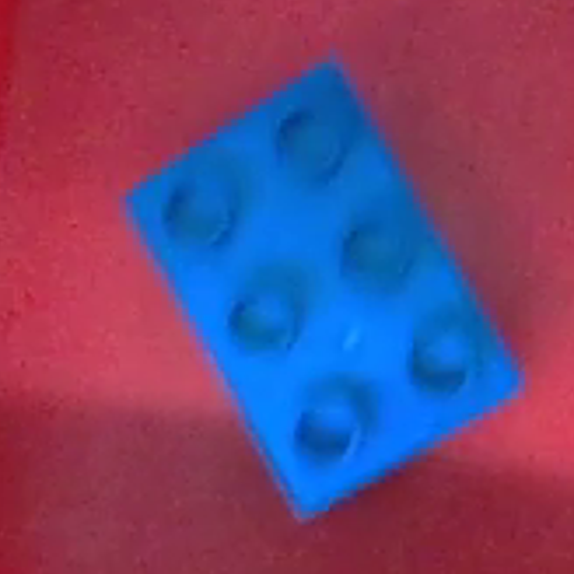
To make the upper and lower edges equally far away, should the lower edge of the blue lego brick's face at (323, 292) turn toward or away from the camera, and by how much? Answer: turn it 8° away from the camera
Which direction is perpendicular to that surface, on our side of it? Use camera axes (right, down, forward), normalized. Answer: x=-0.05, y=-0.14, z=-0.99
